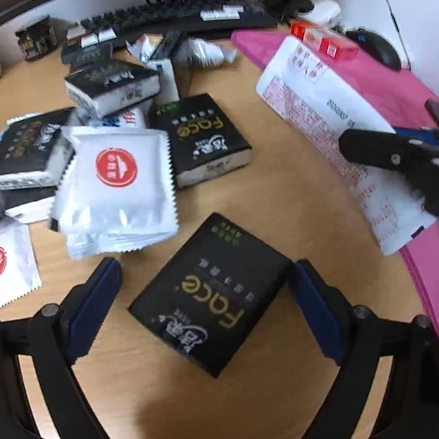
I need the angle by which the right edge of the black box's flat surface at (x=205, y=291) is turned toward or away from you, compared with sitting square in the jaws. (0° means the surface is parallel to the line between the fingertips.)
0 degrees
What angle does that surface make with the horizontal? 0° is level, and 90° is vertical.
3 degrees
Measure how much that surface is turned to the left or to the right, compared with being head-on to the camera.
To the right by 2 degrees
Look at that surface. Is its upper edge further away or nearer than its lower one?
Further away
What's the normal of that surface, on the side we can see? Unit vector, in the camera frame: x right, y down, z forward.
(0.08, -0.47, -0.88)
